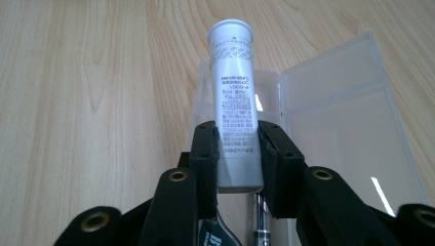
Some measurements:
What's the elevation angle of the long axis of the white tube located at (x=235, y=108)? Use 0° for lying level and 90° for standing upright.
19 degrees.
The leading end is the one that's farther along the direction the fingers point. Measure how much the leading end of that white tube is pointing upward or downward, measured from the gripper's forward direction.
67 degrees upward.
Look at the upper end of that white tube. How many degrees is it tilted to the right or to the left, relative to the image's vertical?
5 degrees to the left.
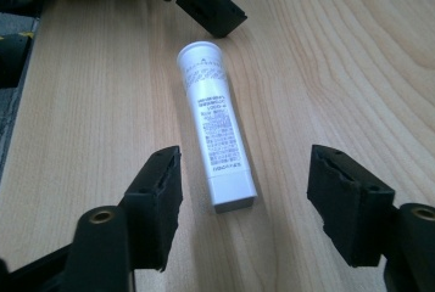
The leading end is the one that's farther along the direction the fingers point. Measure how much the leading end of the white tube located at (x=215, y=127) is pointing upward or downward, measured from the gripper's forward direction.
47 degrees upward.
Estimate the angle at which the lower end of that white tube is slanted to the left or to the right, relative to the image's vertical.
14 degrees to the right.
